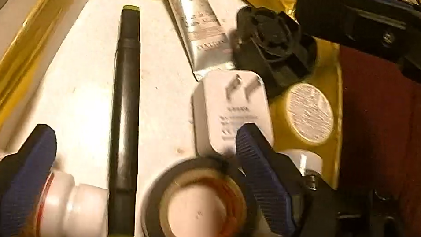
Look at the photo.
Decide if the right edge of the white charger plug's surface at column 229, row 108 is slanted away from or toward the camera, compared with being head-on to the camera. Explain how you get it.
Normal (right, down, forward): [0.34, -0.31, -0.89]
Result: Away.
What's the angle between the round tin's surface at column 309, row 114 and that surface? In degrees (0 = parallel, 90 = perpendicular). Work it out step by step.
Normal (right, down, forward): [0.36, -0.32, -0.88]
Other normal: [0.34, -0.31, -0.89]
Result: 1°.
